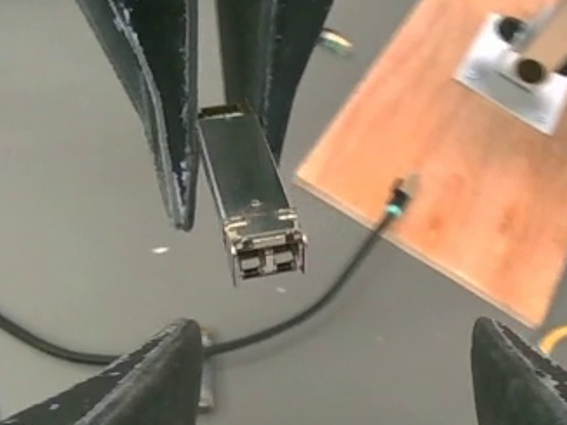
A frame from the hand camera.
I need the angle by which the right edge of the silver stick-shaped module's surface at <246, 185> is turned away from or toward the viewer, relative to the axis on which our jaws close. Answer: 4 degrees toward
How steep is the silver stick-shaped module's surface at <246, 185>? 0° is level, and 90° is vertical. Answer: 28 degrees
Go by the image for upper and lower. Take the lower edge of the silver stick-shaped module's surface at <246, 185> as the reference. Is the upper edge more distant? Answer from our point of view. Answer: Yep
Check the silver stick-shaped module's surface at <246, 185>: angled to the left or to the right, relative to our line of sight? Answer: Left
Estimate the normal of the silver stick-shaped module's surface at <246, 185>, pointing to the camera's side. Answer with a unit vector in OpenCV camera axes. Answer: x=-0.11, y=-0.76, z=-0.63
